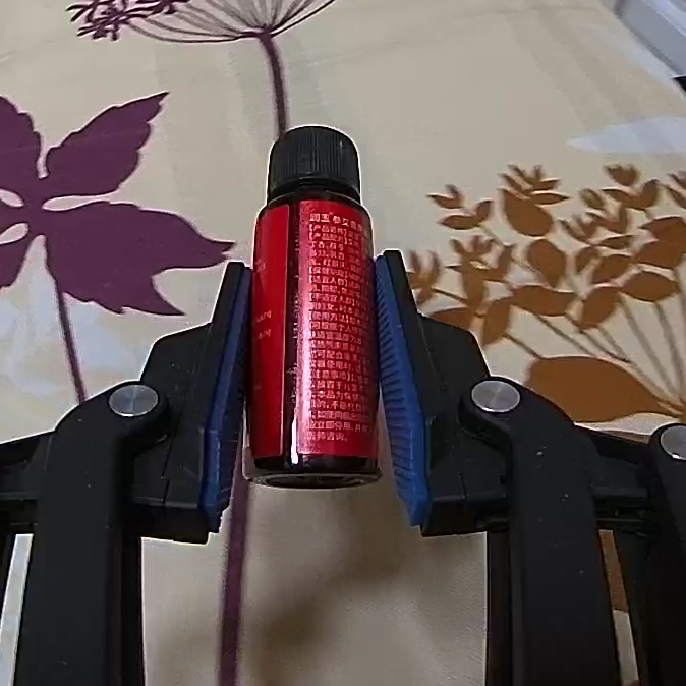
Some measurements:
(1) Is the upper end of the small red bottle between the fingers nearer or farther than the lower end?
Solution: Farther.
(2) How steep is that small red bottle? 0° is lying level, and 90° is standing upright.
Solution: 4 degrees.
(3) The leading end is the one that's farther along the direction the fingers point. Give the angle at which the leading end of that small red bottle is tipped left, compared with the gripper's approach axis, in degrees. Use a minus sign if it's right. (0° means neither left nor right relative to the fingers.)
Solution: -1
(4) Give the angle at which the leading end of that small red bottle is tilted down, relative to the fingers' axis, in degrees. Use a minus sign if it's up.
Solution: -33
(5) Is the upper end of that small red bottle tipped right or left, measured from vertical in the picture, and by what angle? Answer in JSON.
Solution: {"direction": "none", "degrees": 0}
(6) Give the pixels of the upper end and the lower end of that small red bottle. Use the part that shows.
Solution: (311, 126) and (309, 488)
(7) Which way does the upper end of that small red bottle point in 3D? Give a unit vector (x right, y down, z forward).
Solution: [-0.02, -0.93, 0.37]
